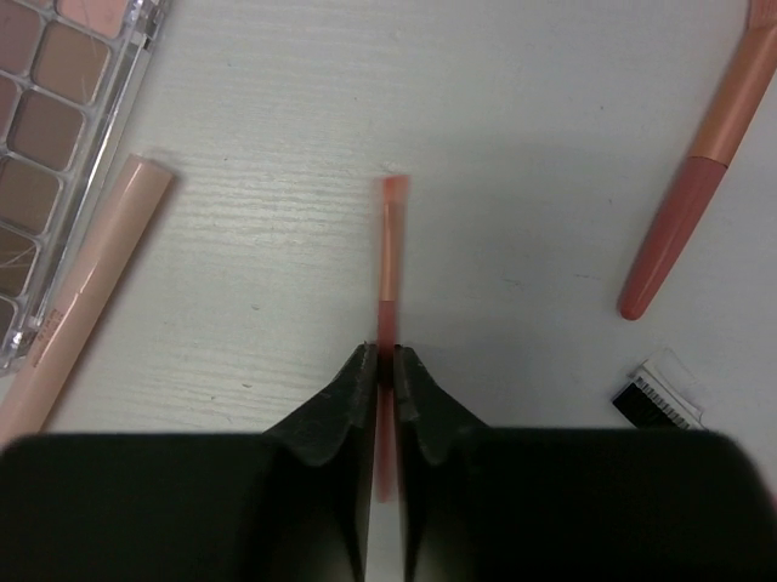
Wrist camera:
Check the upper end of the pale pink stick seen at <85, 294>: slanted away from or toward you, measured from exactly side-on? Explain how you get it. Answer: Ends: upper <154, 160>; lower <6, 447>
Axis, lower to upper (right, down, forward): x=0.51, y=-0.85, z=-0.11
Result: toward me
